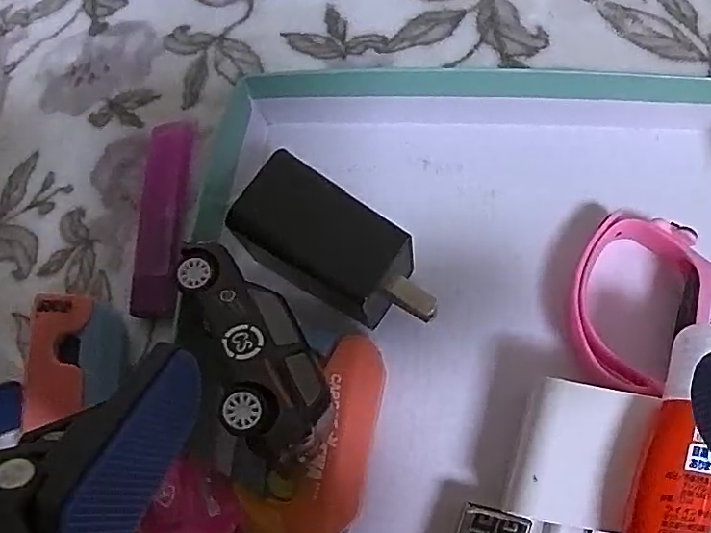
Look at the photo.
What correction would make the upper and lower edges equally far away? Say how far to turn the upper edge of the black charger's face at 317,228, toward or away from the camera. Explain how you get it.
Normal (right, down, forward): (-0.08, -0.26, -0.96)
Result: turn it toward the camera by 19 deg
